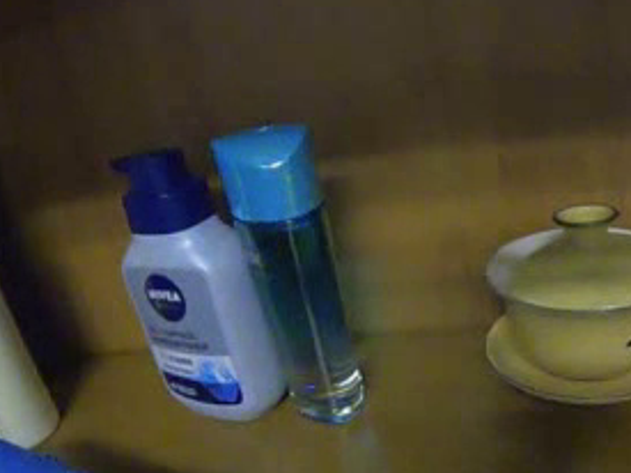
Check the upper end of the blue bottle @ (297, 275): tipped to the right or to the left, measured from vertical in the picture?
left

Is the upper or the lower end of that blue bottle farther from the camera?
lower

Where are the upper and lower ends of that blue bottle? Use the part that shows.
(260, 128) and (338, 422)

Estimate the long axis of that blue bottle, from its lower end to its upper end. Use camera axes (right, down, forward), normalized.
x=-0.19, y=-0.90, z=-0.38

